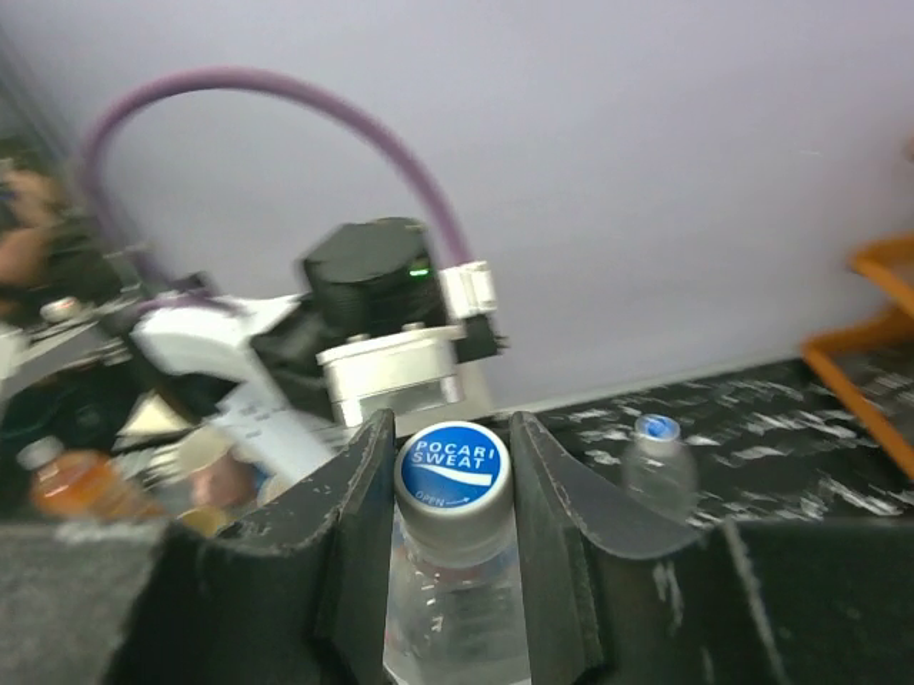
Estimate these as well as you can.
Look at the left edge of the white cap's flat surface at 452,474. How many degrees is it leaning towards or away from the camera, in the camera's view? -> 7° away.
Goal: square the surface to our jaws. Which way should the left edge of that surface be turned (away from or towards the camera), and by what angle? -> Turn it 4° towards the camera.
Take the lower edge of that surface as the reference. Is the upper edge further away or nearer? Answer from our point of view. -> Further away.
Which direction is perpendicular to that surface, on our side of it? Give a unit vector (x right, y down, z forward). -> x=-0.09, y=-0.73, z=-0.67
